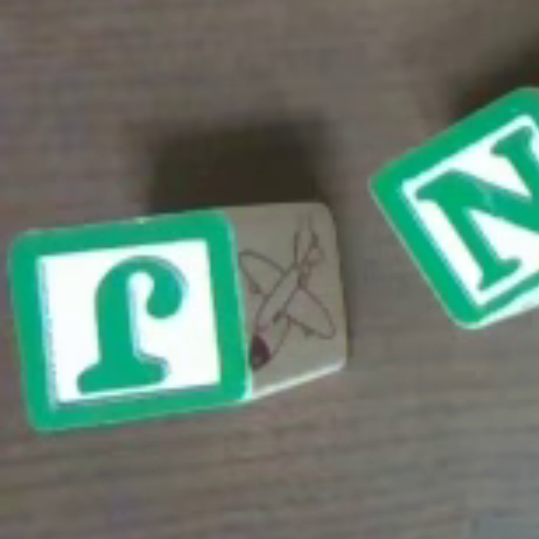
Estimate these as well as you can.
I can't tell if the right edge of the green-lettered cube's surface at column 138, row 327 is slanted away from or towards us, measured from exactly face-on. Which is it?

Towards

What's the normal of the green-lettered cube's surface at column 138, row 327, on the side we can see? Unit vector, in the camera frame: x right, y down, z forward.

(-0.48, 0.08, -0.88)

